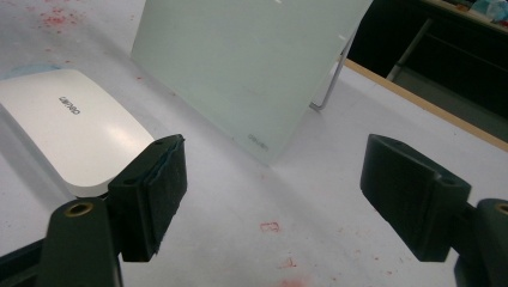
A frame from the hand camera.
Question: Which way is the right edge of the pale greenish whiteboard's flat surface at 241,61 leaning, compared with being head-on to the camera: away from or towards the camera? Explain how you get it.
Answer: Normal (right, down, forward): [-0.50, 0.14, -0.86]
Result: Towards the camera

